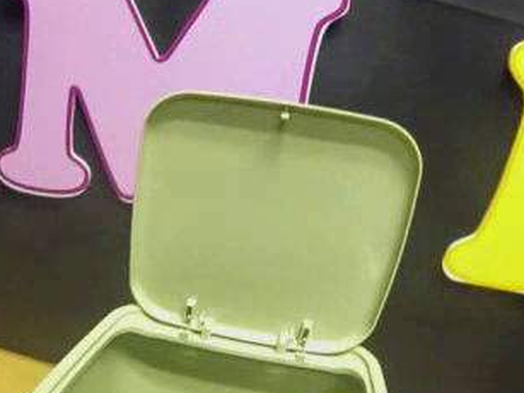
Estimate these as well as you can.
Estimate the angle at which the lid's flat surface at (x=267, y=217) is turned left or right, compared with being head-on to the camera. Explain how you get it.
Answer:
Normal (right, down, forward): x=-0.12, y=0.25, z=-0.96
Result: 7° left
